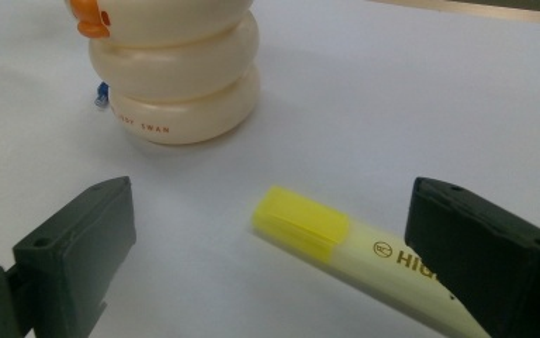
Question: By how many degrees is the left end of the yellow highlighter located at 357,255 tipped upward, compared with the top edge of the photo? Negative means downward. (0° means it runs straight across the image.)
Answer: 31

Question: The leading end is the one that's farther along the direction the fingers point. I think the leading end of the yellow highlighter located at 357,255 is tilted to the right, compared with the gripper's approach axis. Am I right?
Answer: nope

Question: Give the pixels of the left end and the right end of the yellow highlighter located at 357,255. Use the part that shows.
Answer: 262,199 and 489,334

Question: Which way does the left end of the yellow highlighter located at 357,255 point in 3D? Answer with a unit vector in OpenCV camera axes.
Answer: [-0.83, -0.45, 0.32]

